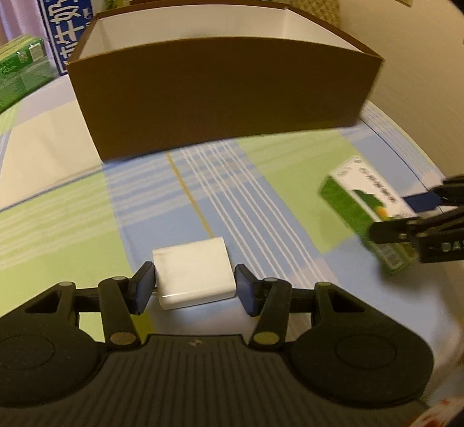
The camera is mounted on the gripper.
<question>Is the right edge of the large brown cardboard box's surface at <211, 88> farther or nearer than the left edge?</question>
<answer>farther</answer>
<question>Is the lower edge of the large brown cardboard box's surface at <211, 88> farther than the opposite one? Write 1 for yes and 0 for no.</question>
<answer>1</answer>
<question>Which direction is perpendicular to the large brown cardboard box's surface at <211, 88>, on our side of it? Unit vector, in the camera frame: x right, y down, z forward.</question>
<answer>(0.30, 0.84, -0.46)</answer>
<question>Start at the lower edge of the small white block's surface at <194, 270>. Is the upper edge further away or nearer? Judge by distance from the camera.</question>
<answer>further away</answer>
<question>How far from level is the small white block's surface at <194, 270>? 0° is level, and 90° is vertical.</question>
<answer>2 degrees</answer>
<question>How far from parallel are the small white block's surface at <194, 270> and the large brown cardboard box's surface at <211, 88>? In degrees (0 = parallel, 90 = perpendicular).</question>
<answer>89 degrees</answer>
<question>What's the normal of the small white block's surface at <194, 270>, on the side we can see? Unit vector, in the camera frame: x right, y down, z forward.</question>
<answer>(0.09, -0.52, -0.85)</answer>
